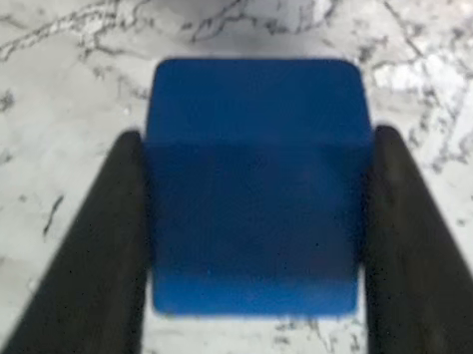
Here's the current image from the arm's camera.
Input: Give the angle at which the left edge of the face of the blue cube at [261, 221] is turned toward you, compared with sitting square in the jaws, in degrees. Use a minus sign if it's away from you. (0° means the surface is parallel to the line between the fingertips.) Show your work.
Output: Normal (right, down, forward): (-0.02, 0.60, -0.80)
Line between the fingertips: (1.00, -0.01, 0.00)
Result: -1
